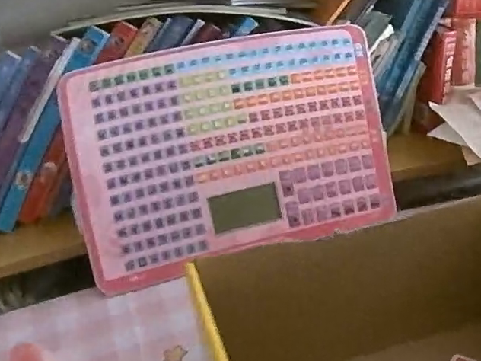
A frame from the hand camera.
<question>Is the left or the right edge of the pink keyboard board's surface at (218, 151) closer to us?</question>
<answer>Left</answer>
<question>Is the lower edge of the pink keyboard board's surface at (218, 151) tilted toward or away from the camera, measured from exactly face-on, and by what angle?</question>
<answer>Toward by 5 deg</answer>
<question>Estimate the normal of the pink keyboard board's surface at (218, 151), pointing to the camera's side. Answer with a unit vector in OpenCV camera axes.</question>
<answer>[0.18, -0.03, -0.98]</answer>
